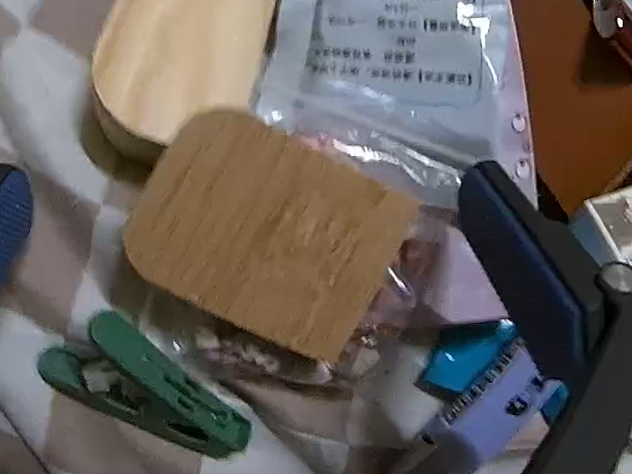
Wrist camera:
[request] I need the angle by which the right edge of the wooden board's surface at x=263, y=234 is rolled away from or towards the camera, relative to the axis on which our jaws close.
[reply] Away by 3 deg.
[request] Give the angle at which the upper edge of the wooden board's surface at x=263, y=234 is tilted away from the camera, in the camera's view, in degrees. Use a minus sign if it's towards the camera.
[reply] -7
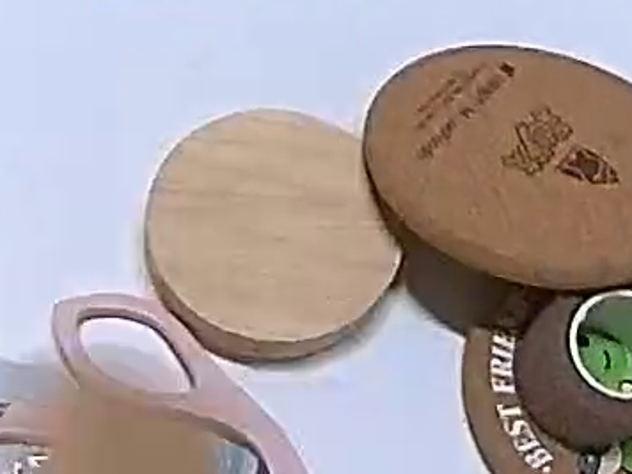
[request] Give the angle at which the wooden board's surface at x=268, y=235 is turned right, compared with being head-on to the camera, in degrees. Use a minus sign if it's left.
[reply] 7
